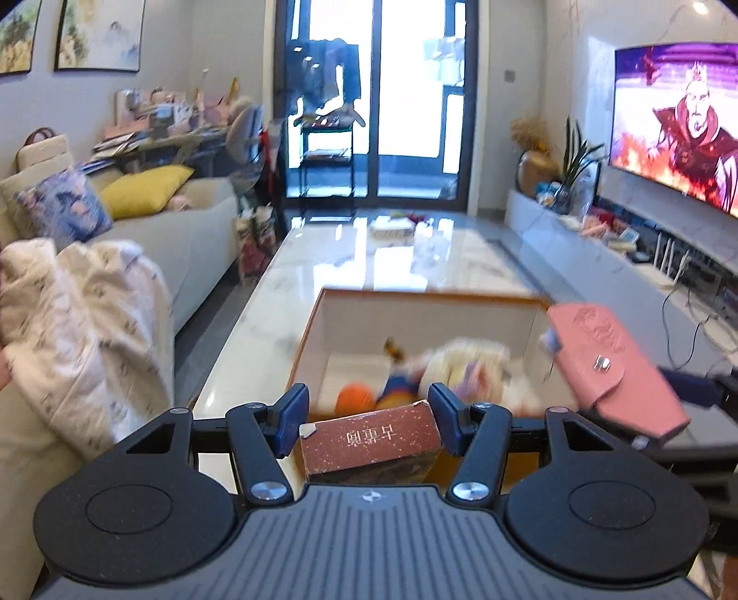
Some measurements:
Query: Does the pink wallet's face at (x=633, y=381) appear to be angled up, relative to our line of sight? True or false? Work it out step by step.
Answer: Normal (right, down, forward): (0.06, -0.71, -0.70)
Result: true
